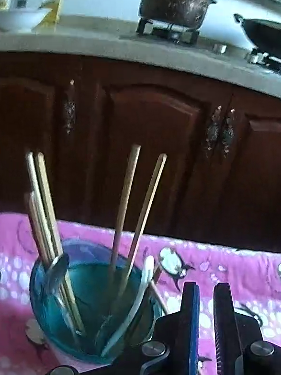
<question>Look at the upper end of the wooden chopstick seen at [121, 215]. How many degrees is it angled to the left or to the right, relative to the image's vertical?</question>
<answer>11° to the right</answer>
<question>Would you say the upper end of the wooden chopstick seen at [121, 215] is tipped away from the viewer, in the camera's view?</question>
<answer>no</answer>
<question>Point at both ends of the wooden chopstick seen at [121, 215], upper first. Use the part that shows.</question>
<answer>[136, 144] and [109, 286]</answer>
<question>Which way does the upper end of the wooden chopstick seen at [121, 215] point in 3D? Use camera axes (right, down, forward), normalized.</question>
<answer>x=0.21, y=-0.97, z=-0.14</answer>
